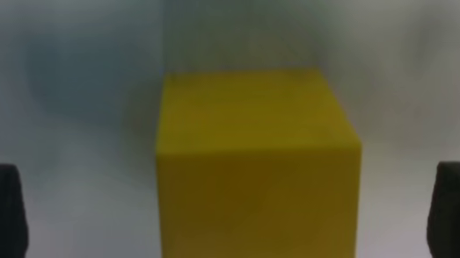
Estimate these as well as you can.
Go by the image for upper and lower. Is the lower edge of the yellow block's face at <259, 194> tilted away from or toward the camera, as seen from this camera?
away

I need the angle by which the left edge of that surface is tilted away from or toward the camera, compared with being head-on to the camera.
toward by 6°

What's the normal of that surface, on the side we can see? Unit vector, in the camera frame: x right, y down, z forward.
(0.04, 0.41, -0.91)

